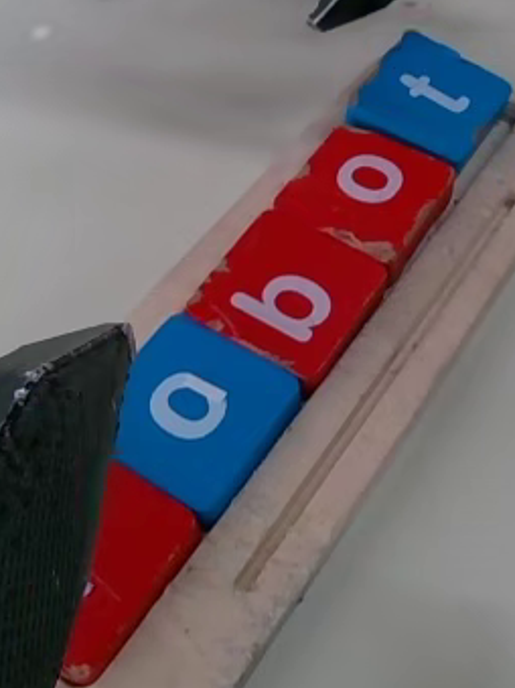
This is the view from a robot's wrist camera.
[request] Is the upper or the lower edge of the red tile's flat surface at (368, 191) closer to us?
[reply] the lower edge
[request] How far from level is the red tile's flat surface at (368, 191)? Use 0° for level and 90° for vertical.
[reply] 4 deg
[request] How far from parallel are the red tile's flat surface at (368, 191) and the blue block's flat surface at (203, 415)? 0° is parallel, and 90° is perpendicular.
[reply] 2 deg
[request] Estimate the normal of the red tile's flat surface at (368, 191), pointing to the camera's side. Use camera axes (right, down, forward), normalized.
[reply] x=-0.03, y=-0.50, z=-0.87
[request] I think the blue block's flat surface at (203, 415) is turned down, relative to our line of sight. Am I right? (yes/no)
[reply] no
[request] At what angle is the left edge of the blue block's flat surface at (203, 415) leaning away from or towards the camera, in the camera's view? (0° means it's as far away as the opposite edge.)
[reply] away from the camera by 7 deg
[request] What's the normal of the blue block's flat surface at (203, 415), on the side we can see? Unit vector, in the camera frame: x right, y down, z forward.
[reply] x=-0.05, y=-0.49, z=-0.87
